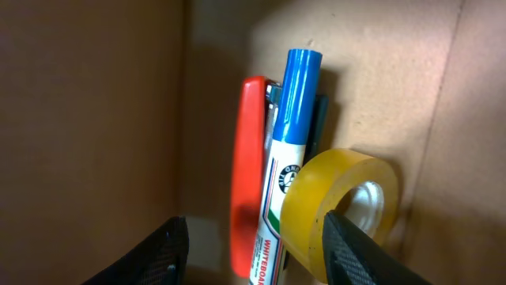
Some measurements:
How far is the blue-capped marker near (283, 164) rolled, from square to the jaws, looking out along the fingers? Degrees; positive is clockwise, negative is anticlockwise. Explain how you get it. Ends: upper (308, 50); lower (257, 284)
Axis, lower to upper (right, down, forward): [0.19, -0.96, -0.19]
Fingers: [0.00, -0.42, 0.91]
Result: 11
